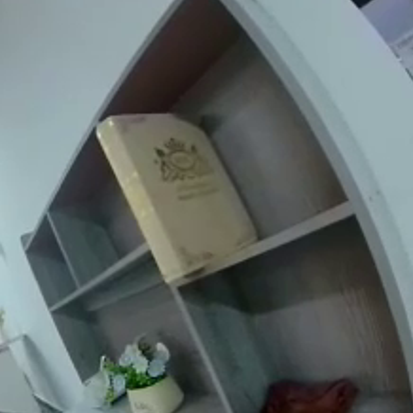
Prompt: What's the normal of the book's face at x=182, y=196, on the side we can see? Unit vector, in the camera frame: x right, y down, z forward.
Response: x=0.59, y=-0.43, z=-0.68

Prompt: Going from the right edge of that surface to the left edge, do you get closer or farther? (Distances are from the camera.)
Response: closer

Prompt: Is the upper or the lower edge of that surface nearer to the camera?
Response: lower

